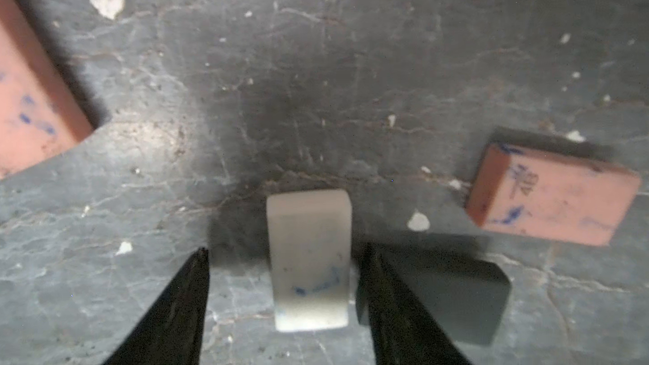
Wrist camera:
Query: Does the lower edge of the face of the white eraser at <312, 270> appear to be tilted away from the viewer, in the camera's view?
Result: yes
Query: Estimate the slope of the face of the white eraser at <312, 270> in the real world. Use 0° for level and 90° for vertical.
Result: 3 degrees
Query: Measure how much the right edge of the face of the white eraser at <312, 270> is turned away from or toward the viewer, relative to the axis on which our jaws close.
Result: away by 5 degrees
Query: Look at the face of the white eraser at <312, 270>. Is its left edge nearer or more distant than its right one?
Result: nearer
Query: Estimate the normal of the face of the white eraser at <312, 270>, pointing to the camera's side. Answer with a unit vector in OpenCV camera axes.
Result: x=0.17, y=0.49, z=-0.85
